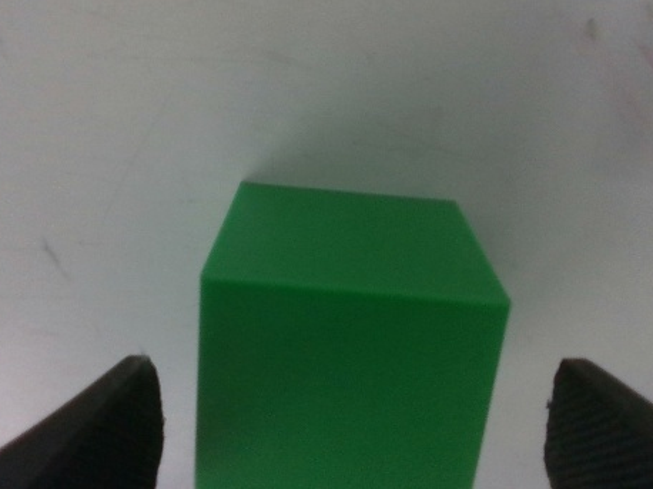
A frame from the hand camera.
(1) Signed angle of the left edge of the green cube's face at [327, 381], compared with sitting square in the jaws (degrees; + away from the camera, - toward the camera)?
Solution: -1
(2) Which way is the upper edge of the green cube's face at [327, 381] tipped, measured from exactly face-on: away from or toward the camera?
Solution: Toward the camera
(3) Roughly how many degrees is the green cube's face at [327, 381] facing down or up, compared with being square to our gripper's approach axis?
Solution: 0°
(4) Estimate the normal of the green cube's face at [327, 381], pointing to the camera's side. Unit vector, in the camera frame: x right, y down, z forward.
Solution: [0.02, 0.37, -0.93]
